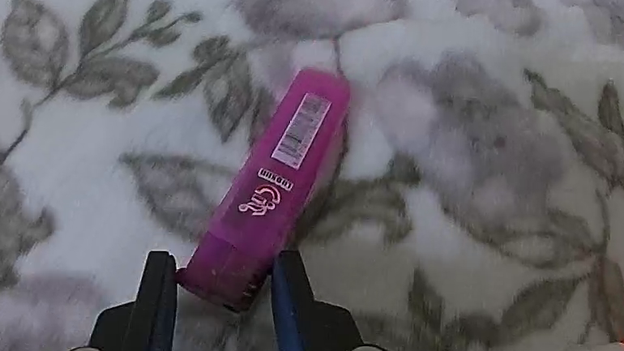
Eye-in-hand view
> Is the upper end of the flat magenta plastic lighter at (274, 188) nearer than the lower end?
nope
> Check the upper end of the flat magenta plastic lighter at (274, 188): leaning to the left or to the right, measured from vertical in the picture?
to the right
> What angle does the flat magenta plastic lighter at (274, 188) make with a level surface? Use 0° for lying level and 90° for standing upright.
4°
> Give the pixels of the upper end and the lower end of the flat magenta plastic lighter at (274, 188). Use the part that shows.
(335, 72) and (209, 303)
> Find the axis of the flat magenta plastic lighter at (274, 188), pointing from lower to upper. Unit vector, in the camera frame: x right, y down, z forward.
[0.40, -0.79, 0.46]
